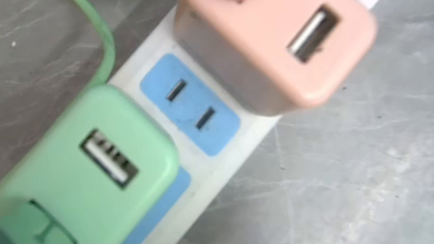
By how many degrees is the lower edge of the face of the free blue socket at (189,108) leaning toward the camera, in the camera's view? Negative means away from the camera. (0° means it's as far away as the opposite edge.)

4

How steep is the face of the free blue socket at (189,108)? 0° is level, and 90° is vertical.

2°.

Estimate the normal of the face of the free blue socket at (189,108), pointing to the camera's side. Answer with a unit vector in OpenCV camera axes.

[0.08, -0.03, -1.00]

